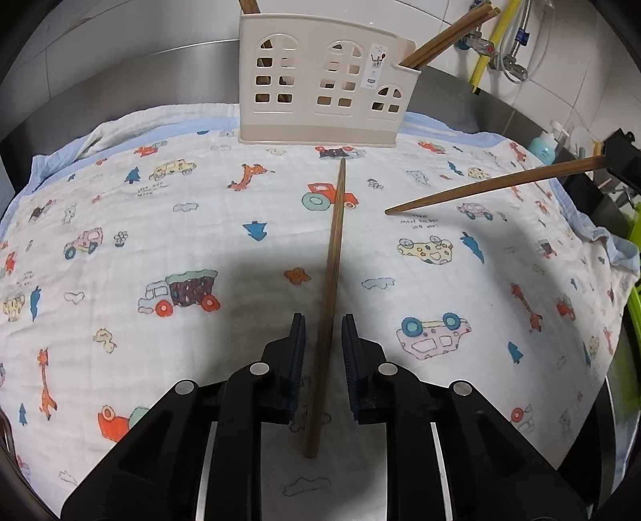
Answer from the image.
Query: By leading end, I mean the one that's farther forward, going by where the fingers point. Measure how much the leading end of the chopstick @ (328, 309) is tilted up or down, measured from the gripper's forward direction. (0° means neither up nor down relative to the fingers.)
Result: 37 deg up.
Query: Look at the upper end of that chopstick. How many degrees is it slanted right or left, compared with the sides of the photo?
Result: 6 deg right.
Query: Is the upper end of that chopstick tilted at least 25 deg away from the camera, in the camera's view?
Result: Yes.
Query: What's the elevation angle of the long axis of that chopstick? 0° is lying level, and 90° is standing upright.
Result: 0 deg.
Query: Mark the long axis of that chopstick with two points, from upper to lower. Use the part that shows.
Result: (343, 158) and (309, 458)
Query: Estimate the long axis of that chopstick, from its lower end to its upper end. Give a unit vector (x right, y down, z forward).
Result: [0.12, -0.79, 0.60]
